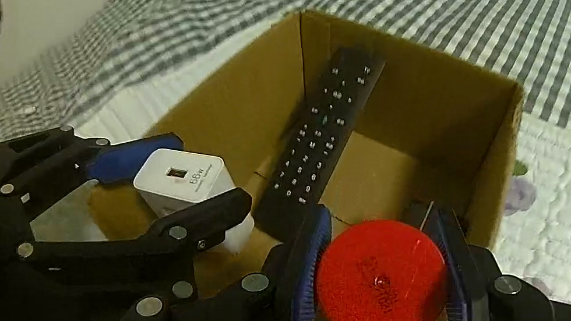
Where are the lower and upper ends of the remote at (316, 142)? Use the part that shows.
(271, 236) and (364, 50)
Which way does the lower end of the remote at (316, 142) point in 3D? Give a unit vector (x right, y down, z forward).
(-0.45, 0.89, 0.03)
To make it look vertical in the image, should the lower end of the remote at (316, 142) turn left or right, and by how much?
turn it 27° right
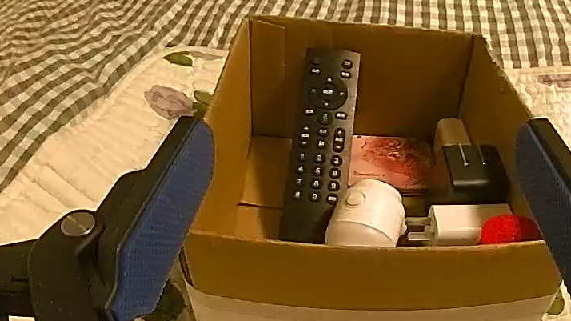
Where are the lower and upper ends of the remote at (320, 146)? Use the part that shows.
(303, 243) and (338, 48)
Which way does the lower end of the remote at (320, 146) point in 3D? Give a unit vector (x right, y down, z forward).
(-0.20, 0.93, -0.31)
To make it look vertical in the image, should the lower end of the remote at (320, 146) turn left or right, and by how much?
turn it 10° right
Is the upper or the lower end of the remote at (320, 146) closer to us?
the lower end
